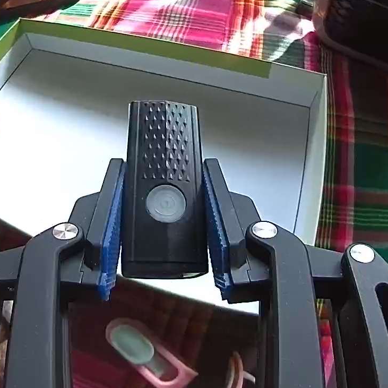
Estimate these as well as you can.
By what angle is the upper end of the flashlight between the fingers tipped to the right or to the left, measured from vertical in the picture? 0°
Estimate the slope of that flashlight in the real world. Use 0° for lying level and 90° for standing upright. 1°
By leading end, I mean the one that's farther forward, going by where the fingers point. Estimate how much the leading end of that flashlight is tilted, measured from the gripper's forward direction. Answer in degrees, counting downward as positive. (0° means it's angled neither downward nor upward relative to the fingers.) -36
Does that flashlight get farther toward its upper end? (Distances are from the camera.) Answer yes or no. Yes
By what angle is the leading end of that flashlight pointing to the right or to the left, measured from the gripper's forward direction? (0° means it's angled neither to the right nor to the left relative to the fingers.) 1° right
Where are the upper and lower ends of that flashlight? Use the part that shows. column 165, row 100 and column 165, row 279
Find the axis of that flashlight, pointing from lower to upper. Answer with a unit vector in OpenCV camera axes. [-0.04, -0.94, 0.34]
